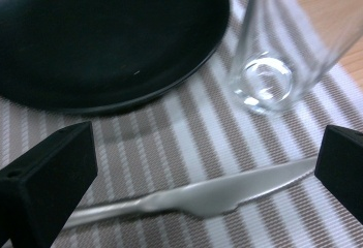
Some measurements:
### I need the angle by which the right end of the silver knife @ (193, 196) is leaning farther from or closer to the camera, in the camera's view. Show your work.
Ends: right (321, 171); left (63, 221)
Axis, left to right (right, down, forward): (0.98, -0.16, 0.08)
Result: 6° farther from the camera

